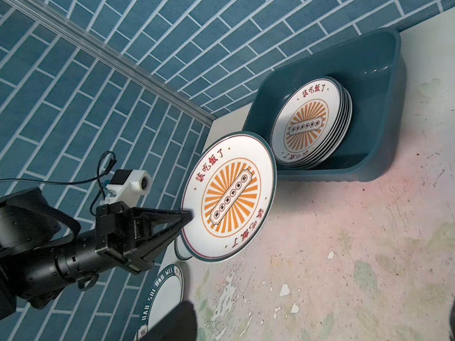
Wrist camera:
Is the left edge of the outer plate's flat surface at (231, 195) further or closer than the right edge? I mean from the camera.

Further.

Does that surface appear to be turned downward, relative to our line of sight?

No.

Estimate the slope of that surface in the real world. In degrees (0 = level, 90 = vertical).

14 deg.

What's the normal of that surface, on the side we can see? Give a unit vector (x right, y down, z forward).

(-0.68, -0.33, -0.65)

